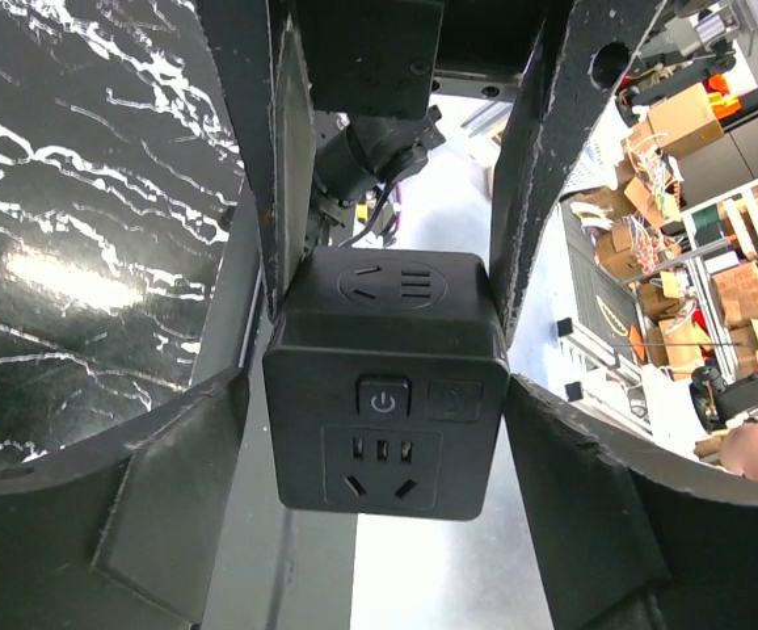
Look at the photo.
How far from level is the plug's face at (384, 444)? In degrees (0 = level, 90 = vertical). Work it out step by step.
Normal (right, down, forward): (-0.06, 0.47, -0.88)
Up: (0.68, -0.35, -0.64)
Result: 69°

